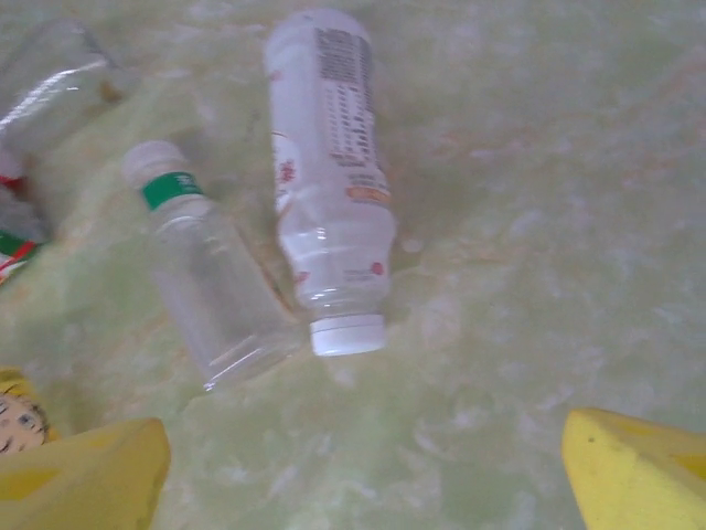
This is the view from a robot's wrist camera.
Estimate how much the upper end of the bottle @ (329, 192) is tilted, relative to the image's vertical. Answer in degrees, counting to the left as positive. 7
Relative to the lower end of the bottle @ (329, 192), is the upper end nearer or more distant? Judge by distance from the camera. More distant
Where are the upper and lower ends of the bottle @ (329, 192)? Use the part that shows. (307, 10) and (348, 353)
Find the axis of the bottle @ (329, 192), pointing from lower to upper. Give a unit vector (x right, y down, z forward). [-0.12, -0.98, 0.15]
